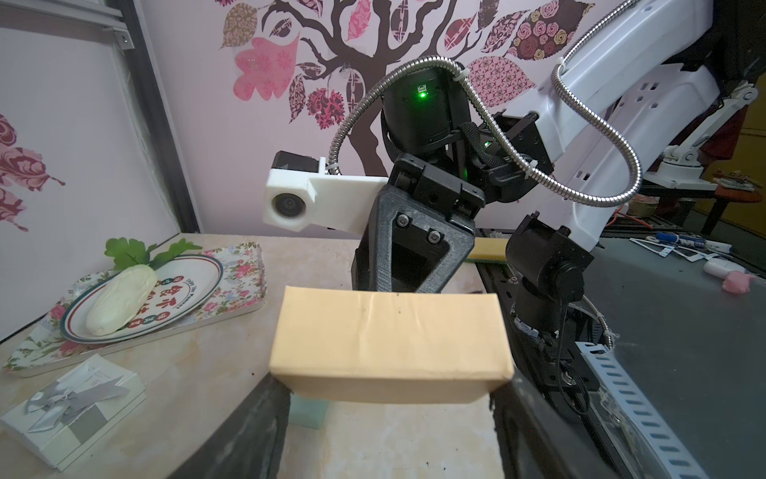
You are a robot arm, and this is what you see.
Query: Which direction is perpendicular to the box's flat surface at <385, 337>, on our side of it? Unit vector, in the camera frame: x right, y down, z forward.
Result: [0.05, -0.57, -0.82]
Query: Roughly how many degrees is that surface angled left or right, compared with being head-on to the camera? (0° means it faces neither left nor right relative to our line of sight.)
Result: right by 3°
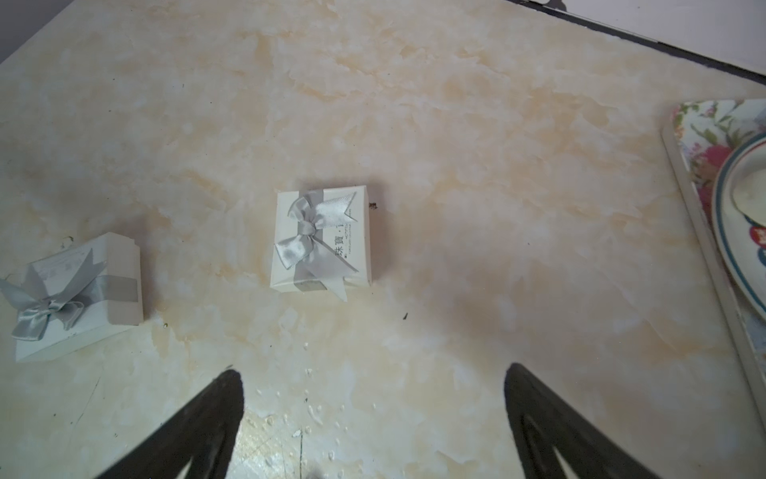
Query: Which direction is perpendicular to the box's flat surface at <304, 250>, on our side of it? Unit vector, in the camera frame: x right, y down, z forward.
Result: [-0.03, -0.31, -0.95]
